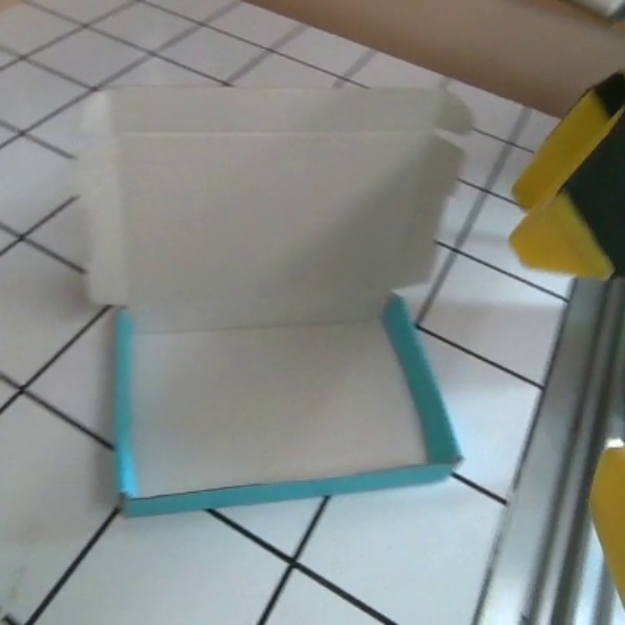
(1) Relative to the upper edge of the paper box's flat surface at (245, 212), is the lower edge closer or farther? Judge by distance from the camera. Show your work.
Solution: Normal (right, down, forward): [0.22, 0.69, -0.69]
Result: farther
